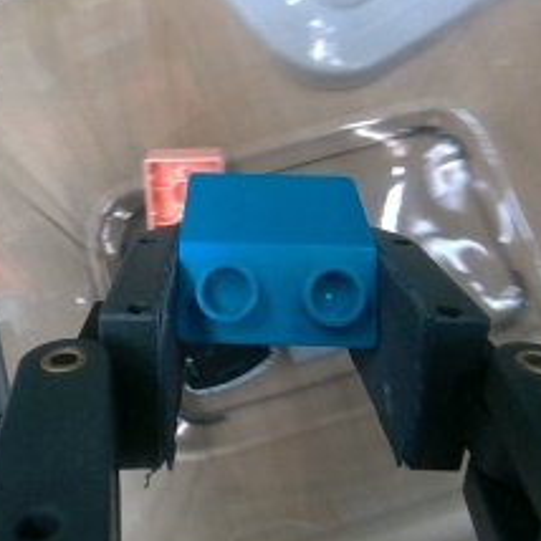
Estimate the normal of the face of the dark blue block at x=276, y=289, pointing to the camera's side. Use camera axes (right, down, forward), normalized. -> (0.04, 0.17, -0.98)
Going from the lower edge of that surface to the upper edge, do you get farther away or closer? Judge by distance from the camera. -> Closer.
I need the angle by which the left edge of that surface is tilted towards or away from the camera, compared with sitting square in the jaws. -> 4° away.
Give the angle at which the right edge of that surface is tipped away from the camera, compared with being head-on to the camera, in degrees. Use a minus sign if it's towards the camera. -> 3
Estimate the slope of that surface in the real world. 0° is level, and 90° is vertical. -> 22°.
